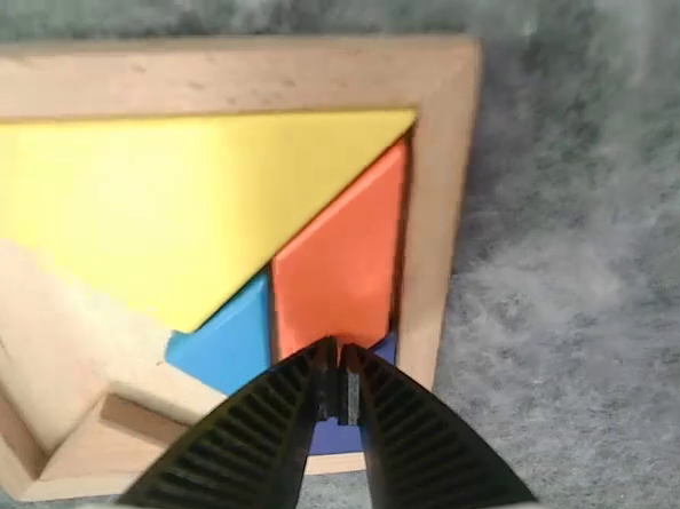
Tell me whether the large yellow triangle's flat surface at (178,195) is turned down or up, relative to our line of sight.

Down

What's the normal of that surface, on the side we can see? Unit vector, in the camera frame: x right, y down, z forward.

(0.06, 0.58, -0.82)

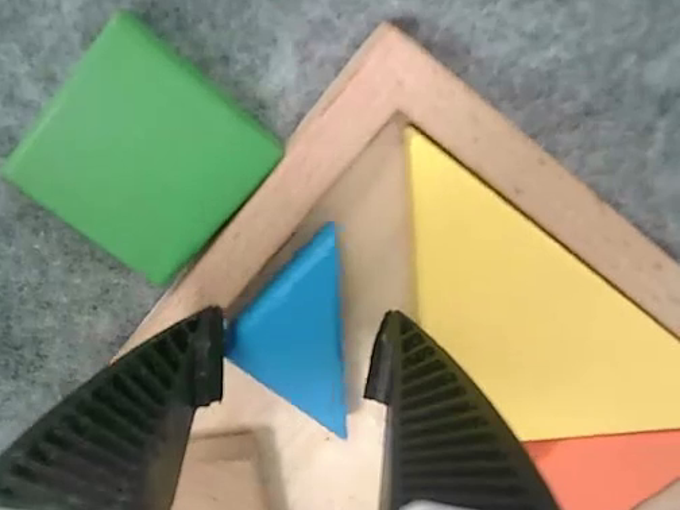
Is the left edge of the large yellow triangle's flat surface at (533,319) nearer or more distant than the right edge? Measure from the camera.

Nearer

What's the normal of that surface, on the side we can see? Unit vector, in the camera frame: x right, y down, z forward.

(0.09, 0.42, -0.90)

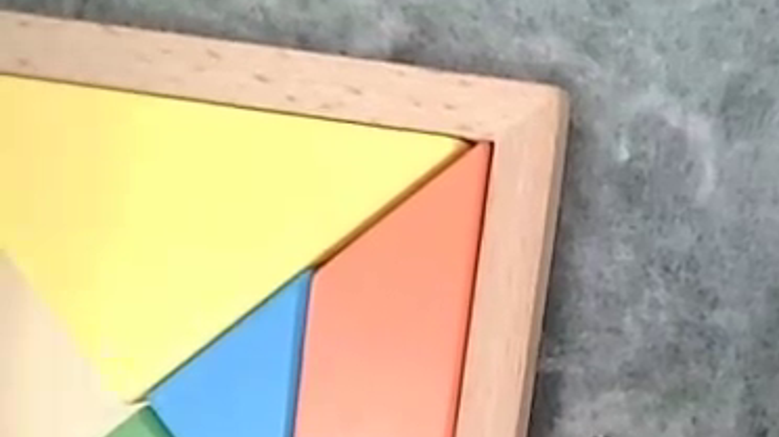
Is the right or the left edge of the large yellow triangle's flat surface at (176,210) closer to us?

Right

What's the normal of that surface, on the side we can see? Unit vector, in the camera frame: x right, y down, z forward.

(-0.34, -0.08, -0.94)

